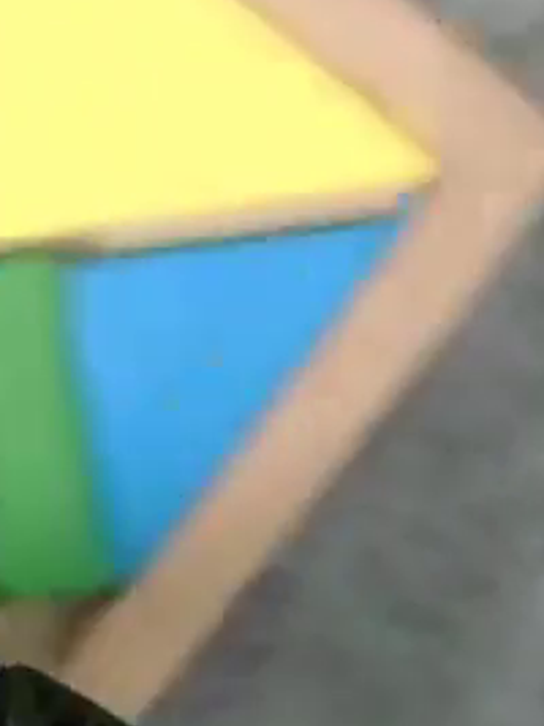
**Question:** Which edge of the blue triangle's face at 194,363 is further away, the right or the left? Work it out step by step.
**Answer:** Normal (right, down, forward): (0.23, 0.14, -0.96)
Result: Right.

